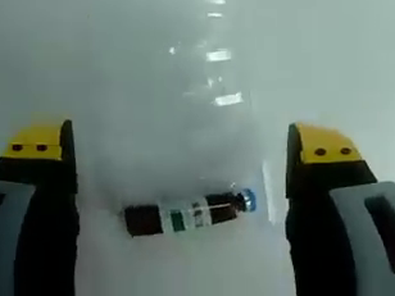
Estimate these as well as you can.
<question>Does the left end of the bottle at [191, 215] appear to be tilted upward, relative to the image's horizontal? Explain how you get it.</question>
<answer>Ends: left [125, 223]; right [255, 198]
Result: No</answer>
